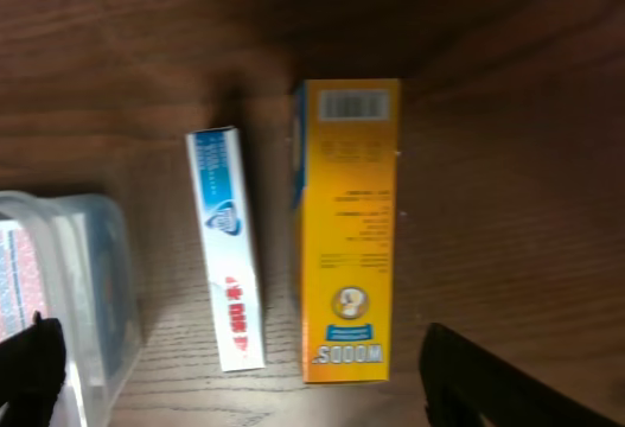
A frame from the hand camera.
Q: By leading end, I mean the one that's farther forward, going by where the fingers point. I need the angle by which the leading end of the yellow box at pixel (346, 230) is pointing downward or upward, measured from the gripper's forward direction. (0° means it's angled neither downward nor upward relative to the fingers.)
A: Up by 74 degrees
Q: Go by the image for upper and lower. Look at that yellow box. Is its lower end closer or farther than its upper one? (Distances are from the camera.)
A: Farther
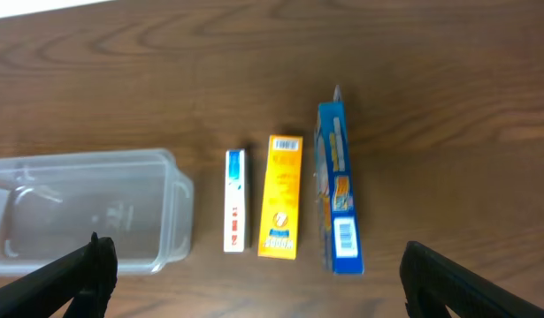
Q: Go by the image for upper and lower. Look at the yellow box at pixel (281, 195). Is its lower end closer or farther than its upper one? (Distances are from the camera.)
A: Closer
